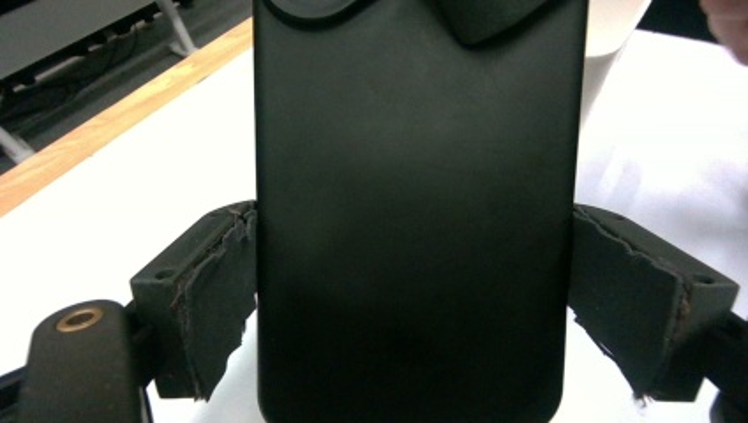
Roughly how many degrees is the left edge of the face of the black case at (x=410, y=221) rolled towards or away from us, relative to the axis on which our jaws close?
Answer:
3 degrees away
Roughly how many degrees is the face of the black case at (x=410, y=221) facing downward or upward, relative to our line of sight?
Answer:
4 degrees down
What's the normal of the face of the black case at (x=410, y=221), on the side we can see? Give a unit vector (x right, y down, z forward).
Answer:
(-0.06, 0.04, -1.00)
